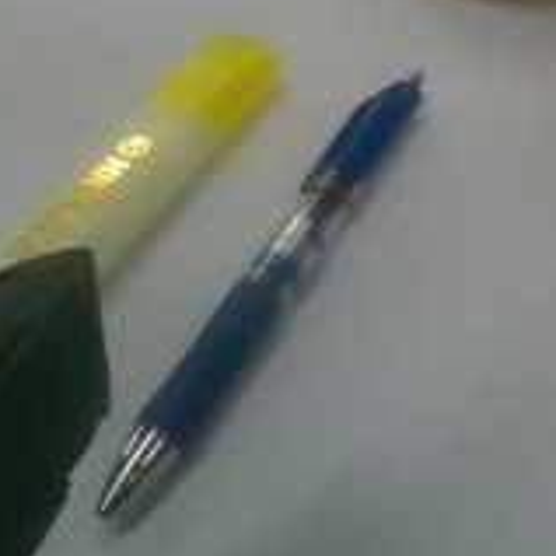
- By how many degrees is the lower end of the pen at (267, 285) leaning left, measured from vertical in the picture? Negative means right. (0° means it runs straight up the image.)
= 34
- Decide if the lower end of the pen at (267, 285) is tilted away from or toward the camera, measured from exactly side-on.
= Toward the camera
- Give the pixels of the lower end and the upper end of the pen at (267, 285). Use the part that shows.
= (111, 520) and (410, 70)
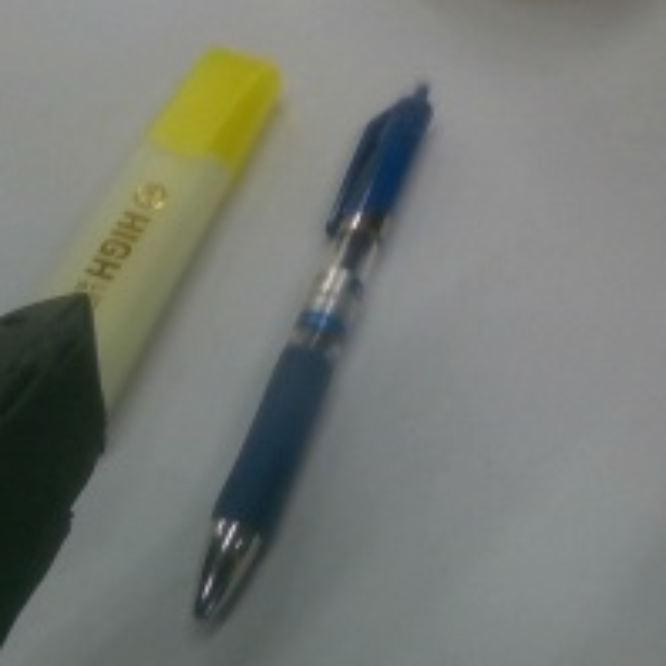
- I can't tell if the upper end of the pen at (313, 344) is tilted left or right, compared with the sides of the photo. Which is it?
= Right
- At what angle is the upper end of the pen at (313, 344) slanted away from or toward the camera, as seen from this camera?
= Away from the camera by 34°
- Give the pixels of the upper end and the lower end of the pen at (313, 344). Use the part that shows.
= (412, 83) and (208, 621)
